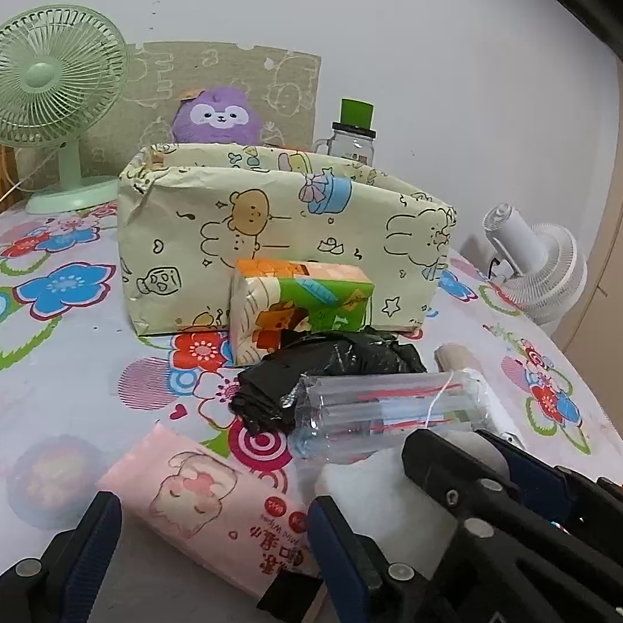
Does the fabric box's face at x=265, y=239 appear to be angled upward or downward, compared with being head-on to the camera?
Downward
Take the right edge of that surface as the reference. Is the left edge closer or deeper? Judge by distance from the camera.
Closer
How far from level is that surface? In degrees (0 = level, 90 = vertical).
88°
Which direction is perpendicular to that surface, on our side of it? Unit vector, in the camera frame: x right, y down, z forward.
[0.31, 0.57, -0.76]
